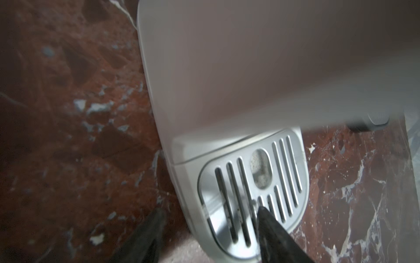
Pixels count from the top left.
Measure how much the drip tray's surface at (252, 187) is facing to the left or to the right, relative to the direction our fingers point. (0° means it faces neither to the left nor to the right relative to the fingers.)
To the right by 29 degrees.
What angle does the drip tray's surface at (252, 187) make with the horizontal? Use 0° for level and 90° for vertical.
1 degree.
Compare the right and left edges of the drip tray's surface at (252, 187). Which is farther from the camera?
The right edge.
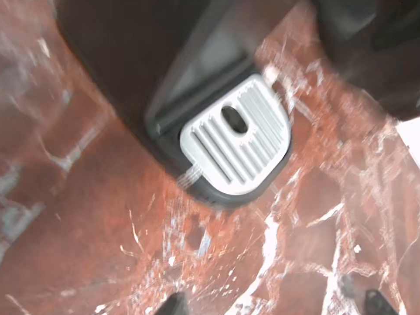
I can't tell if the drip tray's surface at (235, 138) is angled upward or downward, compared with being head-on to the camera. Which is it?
Upward.
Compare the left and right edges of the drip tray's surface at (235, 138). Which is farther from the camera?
The right edge.
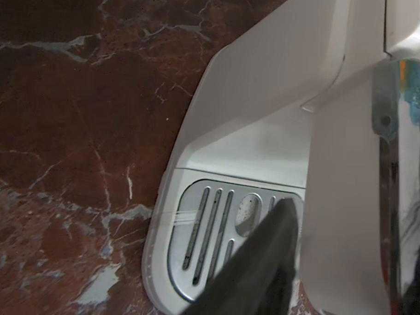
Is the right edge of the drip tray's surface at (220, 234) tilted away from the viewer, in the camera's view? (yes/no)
Yes.
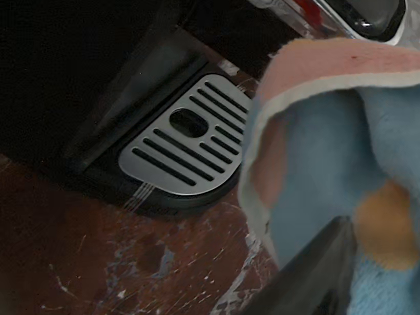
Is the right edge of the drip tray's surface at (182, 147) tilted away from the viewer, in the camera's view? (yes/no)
Yes.
